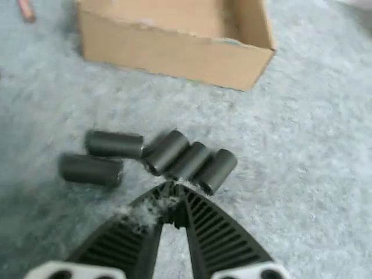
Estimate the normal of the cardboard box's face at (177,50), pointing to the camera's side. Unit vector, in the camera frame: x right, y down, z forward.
(-0.03, 0.88, -0.48)
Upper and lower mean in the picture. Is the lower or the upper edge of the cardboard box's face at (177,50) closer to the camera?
The upper edge.
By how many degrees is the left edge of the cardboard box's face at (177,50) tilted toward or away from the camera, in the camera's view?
4° away from the camera.
